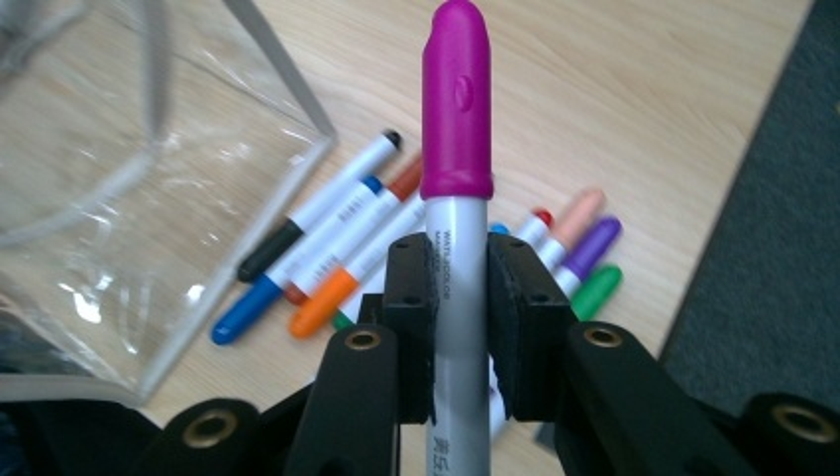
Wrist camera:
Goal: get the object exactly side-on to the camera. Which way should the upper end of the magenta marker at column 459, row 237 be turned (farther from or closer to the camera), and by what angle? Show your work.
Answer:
Ends: upper column 454, row 0; lower column 463, row 475
Axis, lower to upper (right, down, forward): (-0.01, -1.00, 0.09)
Result: turn it closer to the camera by 7°
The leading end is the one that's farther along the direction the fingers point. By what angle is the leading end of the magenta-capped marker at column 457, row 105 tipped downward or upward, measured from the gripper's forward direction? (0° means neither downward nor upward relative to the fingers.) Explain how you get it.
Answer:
Ends: upper column 460, row 0; lower column 453, row 197
Axis, lower to upper (right, down, forward): (0.04, -1.00, 0.05)
Fingers: (-0.01, -0.31, 0.95)
Result: up by 69°
